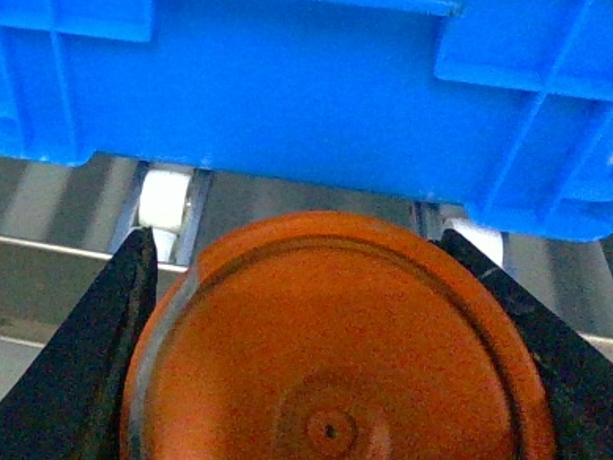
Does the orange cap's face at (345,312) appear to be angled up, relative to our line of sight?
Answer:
yep
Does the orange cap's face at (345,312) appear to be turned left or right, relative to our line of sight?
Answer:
right
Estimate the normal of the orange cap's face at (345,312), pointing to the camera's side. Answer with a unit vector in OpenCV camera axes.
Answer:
(0.14, -0.28, -0.95)
